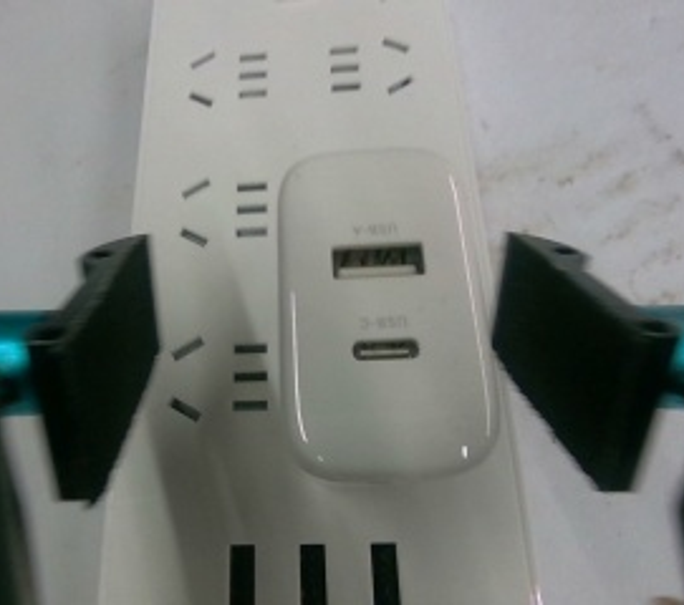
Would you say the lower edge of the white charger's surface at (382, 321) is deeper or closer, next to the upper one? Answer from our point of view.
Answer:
closer
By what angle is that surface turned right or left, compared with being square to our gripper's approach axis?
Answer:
left by 6°
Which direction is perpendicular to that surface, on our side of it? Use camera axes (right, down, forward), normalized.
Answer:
[0.02, -0.34, -0.94]
